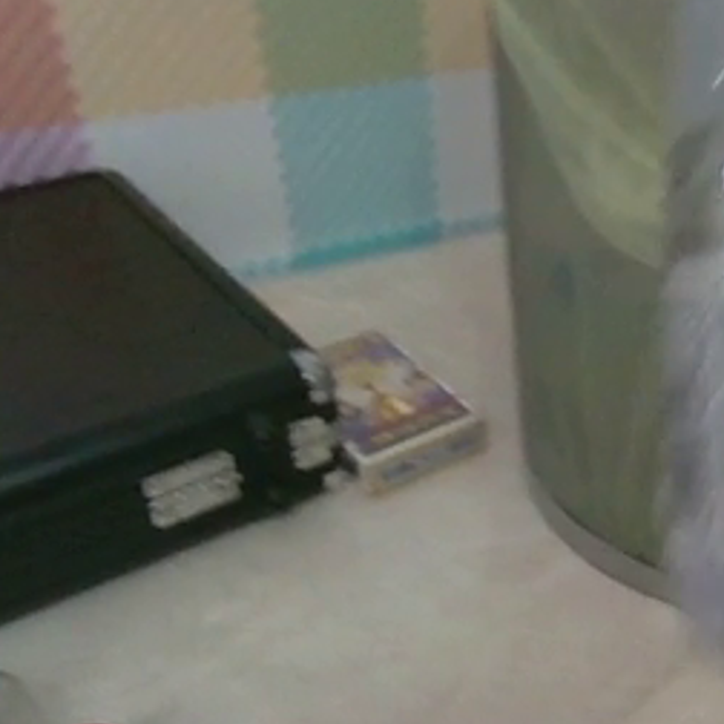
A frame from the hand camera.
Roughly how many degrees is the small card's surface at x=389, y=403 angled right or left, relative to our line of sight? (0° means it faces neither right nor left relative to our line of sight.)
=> 6 deg left.
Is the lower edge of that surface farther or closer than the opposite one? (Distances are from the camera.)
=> Closer.
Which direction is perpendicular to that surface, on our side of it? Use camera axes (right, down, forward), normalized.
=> [-0.07, -0.82, -0.56]
